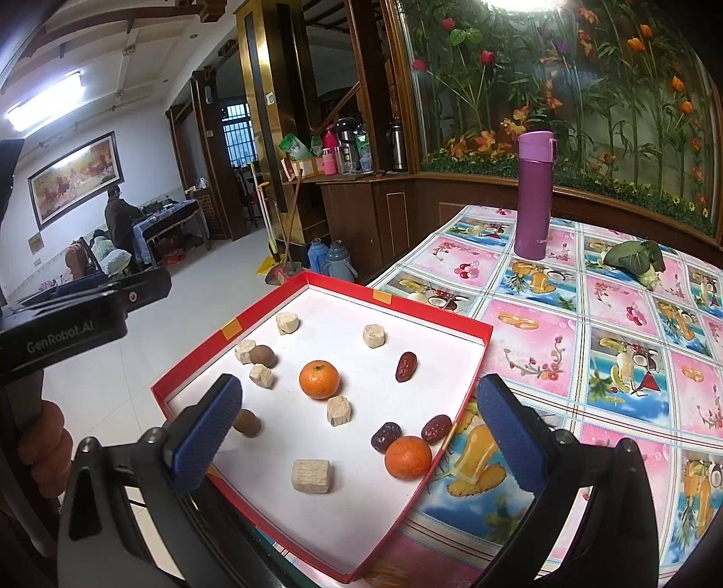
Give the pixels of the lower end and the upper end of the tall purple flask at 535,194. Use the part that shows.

528,259 and 536,128

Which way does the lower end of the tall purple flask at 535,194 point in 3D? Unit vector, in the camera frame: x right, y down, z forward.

[0.13, 0.83, 0.54]

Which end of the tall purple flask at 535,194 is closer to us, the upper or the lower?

upper

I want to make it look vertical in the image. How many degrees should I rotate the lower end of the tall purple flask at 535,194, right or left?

turn it right by 4°

